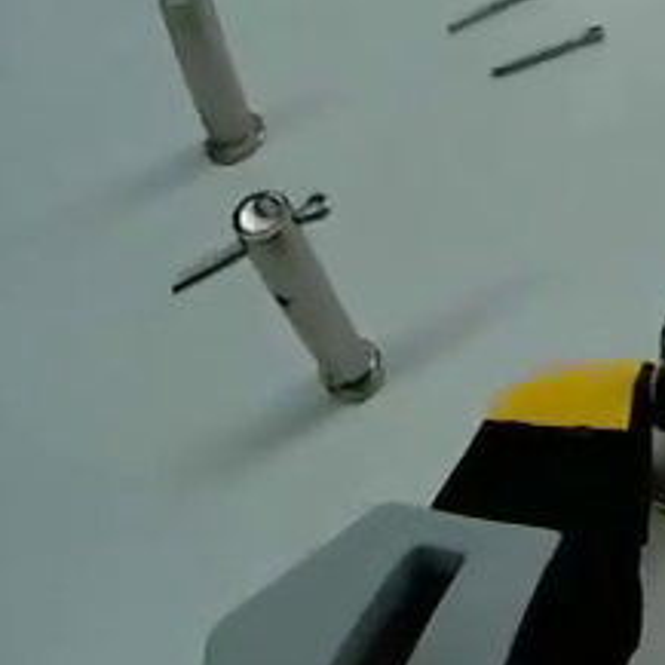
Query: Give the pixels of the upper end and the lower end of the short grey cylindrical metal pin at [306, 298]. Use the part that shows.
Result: [253, 194] and [368, 397]
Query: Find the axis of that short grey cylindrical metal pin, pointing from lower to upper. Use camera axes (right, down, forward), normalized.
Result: (-0.31, -0.53, -0.79)
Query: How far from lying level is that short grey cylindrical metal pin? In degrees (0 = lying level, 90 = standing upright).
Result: 89°
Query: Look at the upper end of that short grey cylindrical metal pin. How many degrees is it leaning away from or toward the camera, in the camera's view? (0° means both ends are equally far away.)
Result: toward the camera by 51°
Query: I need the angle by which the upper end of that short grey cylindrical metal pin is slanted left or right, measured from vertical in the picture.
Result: left by 29°
